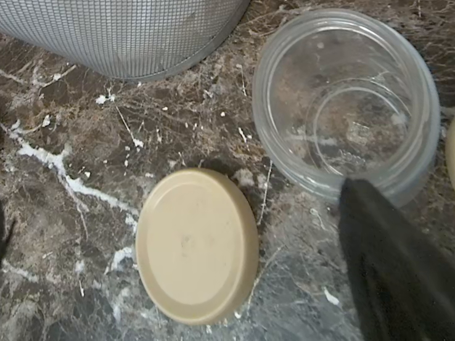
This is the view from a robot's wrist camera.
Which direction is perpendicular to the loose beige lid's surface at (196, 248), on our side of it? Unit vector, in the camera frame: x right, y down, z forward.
x=-0.35, y=-0.08, z=-0.93
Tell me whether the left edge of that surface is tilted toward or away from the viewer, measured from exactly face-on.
Away.
